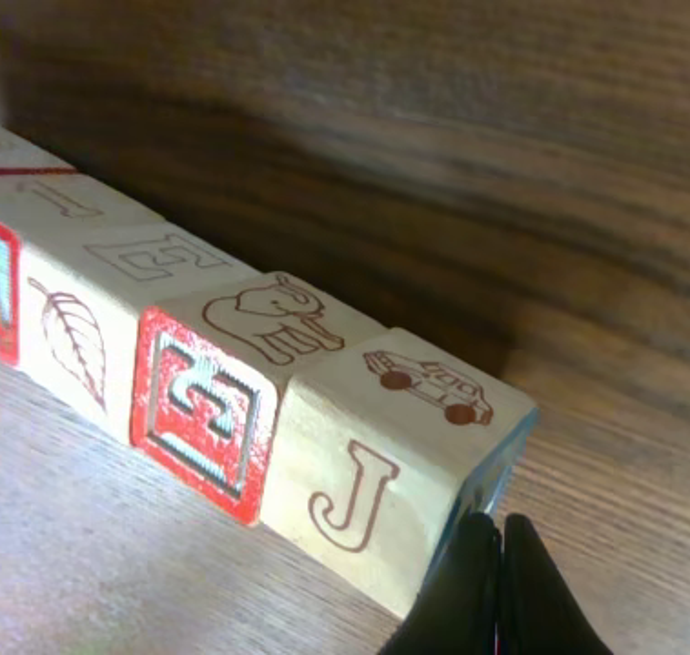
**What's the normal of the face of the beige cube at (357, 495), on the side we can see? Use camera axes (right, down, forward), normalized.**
[-0.58, 0.23, -0.78]

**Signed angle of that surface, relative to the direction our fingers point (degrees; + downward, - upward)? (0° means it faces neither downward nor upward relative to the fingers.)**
-10

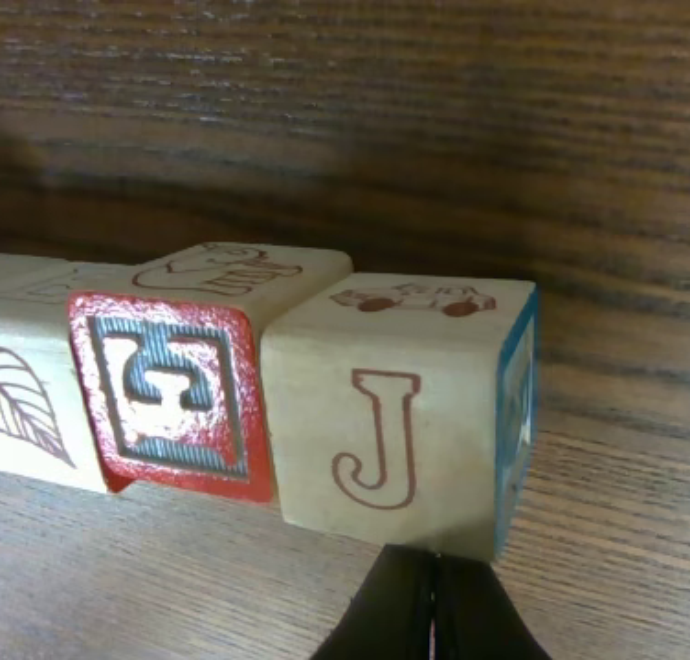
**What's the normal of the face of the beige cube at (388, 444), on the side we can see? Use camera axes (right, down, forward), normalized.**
[-0.39, 0.34, -0.86]

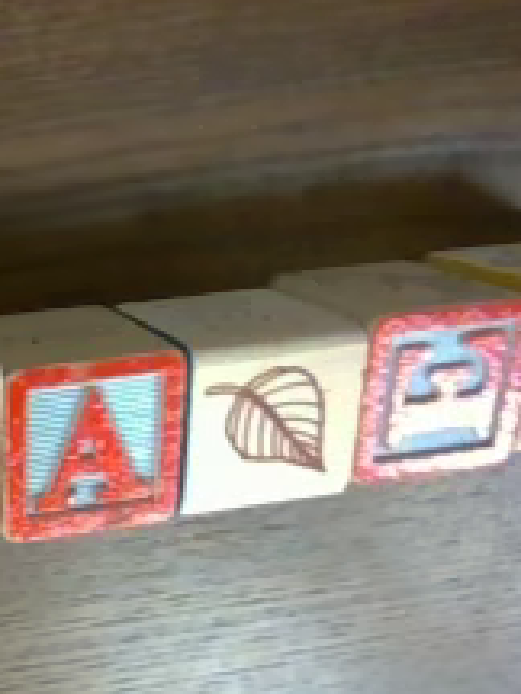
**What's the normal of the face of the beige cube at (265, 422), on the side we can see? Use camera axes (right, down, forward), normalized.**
[0.52, 0.28, -0.81]

